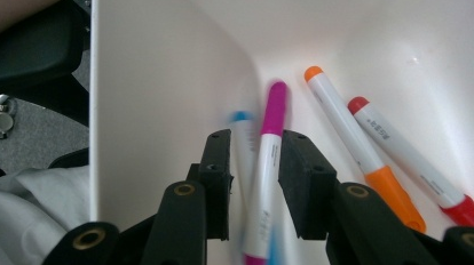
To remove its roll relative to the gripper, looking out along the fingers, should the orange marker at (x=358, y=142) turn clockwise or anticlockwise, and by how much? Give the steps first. Ends: upper (x=307, y=68); lower (x=419, y=233)
Axis, lower to upper (right, down, forward): x=-0.44, y=-0.85, z=0.28
Fingers: x=-0.03, y=-0.31, z=0.95
Result: Turn it clockwise by 32°.
